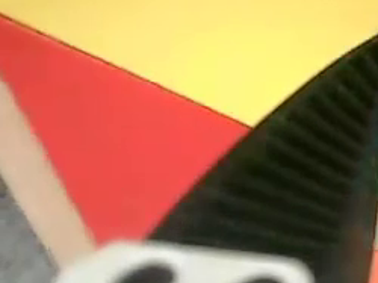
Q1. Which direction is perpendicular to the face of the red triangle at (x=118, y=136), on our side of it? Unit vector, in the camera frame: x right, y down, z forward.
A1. x=-0.15, y=0.55, z=-0.82

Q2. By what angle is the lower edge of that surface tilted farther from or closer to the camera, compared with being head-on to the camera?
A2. Farther by 34 degrees

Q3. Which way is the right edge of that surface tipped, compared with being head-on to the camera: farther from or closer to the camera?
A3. Closer

